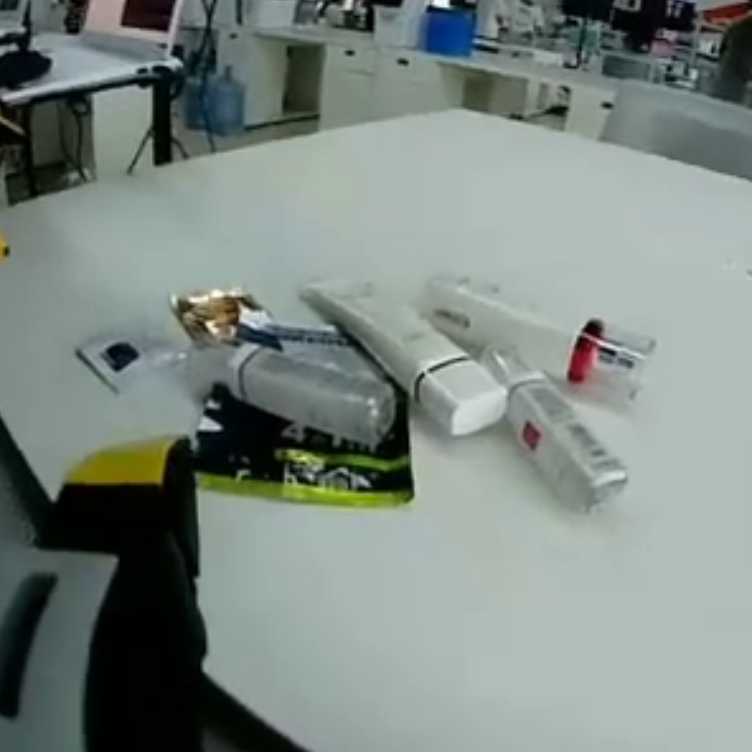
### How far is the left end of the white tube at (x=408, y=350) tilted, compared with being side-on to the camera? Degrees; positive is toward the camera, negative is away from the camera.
-48

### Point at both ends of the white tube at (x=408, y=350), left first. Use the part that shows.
(x=323, y=271) and (x=496, y=424)

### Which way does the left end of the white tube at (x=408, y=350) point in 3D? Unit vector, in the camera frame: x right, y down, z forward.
(-0.48, -0.50, 0.72)

